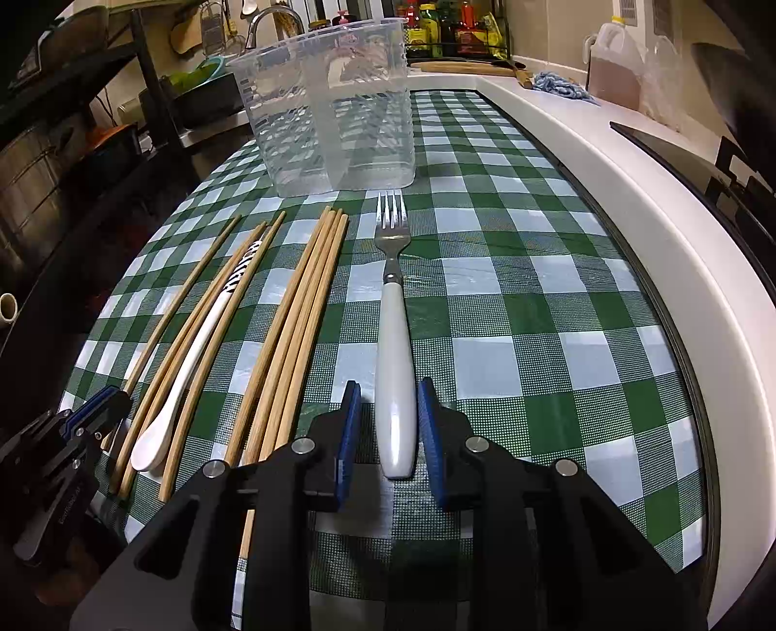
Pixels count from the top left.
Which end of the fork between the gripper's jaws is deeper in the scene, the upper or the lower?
the upper end

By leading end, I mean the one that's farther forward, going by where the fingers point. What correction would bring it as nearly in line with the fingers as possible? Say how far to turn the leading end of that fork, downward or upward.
turn it downward by 34 deg

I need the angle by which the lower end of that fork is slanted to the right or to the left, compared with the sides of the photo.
to the right by 1 deg

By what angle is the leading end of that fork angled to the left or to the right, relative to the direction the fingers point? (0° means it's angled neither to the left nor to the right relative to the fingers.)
0 deg

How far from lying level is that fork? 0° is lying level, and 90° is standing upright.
4 deg

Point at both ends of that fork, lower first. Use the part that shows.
(396,478) and (390,190)

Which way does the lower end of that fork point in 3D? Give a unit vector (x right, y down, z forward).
[0.00, 0.74, -0.67]

